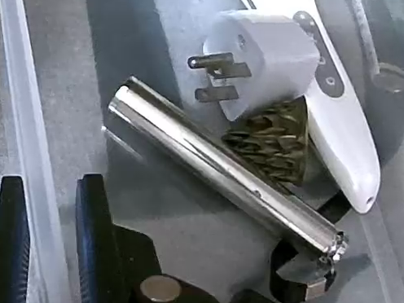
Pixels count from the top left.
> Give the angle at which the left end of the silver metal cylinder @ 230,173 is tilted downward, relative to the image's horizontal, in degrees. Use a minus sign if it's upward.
-37
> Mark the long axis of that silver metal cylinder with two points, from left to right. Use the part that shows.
117,90 and 341,257
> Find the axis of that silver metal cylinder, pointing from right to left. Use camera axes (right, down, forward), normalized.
x=-0.80, y=-0.59, z=-0.05
